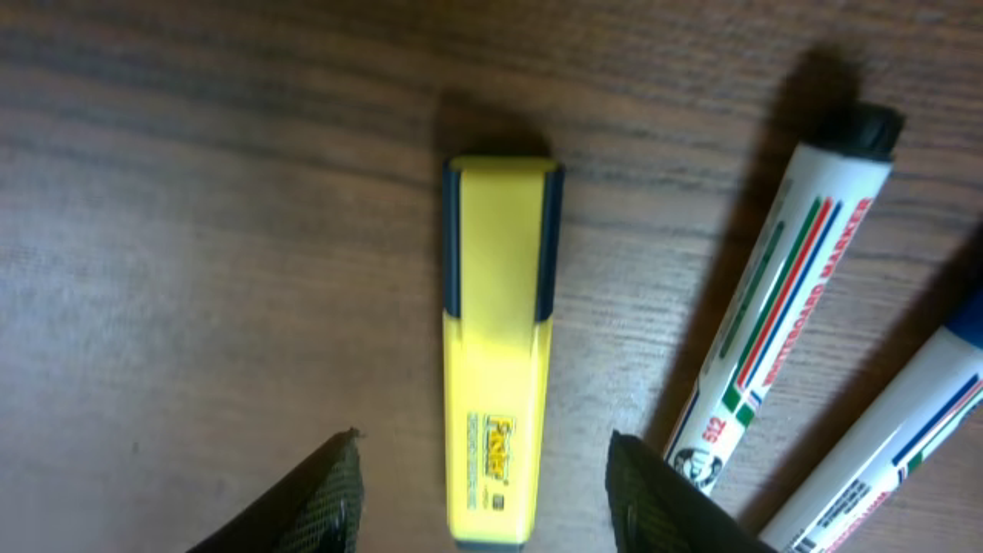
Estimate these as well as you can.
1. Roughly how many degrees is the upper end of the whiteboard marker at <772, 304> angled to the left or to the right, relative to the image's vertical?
right by 25°
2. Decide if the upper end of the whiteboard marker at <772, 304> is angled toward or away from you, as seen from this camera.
toward
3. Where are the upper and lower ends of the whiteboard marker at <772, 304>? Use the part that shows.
<864, 104> and <688, 482>
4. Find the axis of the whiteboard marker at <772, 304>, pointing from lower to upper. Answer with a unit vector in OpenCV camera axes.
(0.14, -0.88, -0.46)
